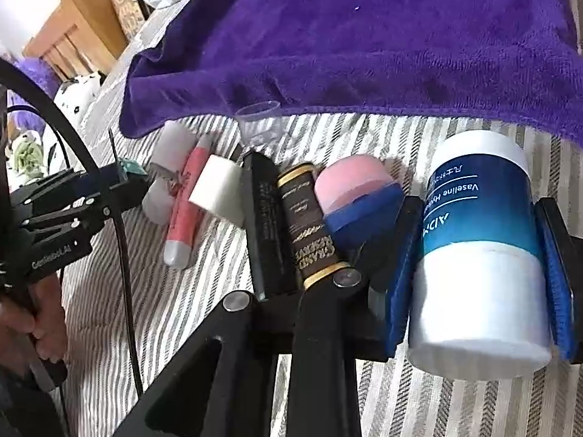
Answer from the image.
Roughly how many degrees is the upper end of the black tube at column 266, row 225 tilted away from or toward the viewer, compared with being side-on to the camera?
Away by 31 degrees.
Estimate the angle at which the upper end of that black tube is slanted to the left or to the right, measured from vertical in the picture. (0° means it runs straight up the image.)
Left by 8 degrees.
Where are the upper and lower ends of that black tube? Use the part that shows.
column 259, row 151 and column 279, row 298
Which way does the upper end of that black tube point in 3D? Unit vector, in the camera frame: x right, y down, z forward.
(-0.13, -0.86, 0.50)
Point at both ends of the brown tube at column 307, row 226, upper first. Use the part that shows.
column 294, row 165 and column 324, row 286
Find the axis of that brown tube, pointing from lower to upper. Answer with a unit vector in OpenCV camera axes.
(-0.16, -0.82, 0.54)
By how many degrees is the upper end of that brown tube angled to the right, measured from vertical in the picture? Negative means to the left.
-14
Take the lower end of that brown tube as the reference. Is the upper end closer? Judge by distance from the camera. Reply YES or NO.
NO
